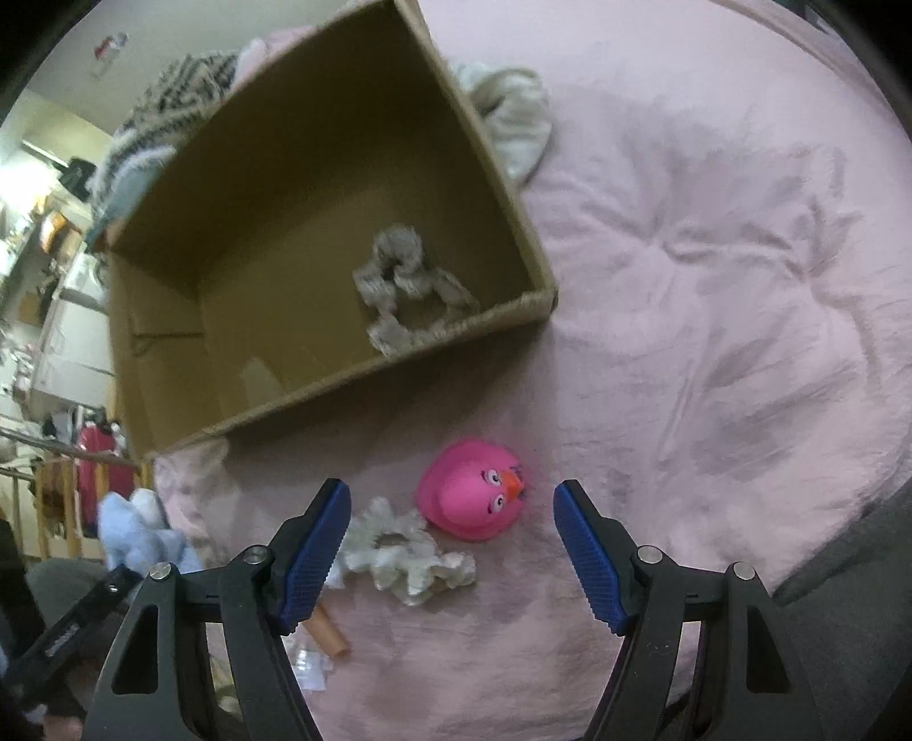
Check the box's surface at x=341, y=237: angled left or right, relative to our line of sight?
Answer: left
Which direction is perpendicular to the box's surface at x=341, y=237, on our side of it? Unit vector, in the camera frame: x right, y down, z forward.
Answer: (-0.27, 0.05, -0.96)
